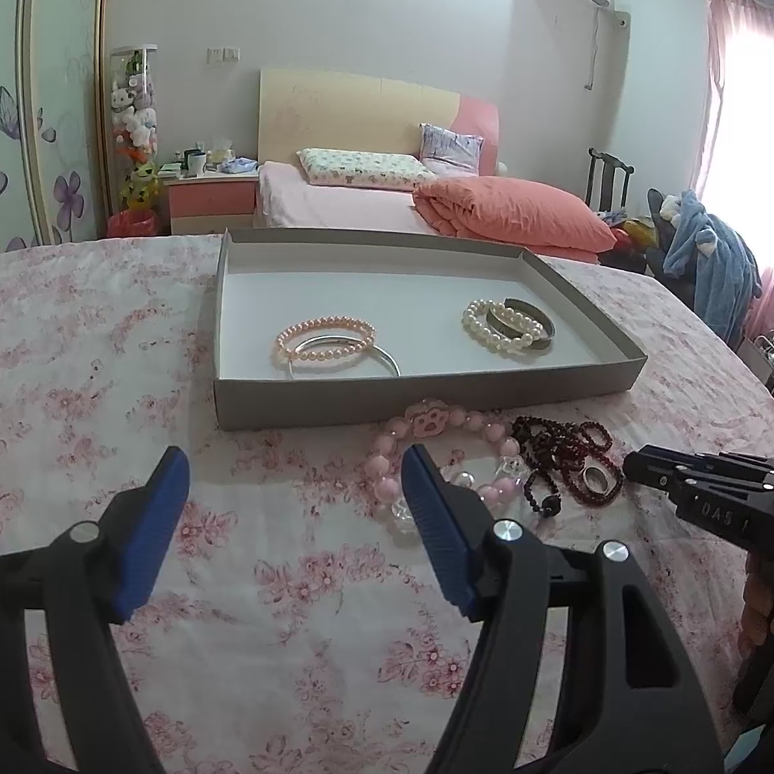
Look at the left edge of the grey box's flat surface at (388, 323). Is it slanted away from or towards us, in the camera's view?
towards
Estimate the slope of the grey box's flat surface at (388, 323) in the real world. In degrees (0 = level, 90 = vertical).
0°
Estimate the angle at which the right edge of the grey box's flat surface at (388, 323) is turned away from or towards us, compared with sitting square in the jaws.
3° away
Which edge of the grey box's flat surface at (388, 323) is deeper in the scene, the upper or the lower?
upper
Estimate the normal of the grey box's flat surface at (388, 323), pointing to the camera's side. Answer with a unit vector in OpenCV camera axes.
(0.20, -0.73, -0.66)
